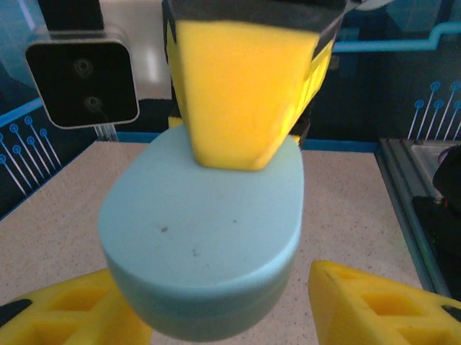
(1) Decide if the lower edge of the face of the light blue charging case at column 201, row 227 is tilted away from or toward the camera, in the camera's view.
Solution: Toward.
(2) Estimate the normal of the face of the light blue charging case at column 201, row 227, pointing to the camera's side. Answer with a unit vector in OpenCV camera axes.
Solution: (0.01, -0.74, -0.68)
